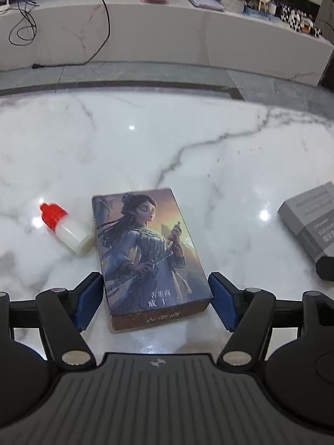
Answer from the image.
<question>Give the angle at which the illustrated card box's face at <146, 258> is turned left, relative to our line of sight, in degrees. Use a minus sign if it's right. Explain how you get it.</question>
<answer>Normal (right, down, forward): x=0.13, y=-0.59, z=-0.80
Result: -5</answer>
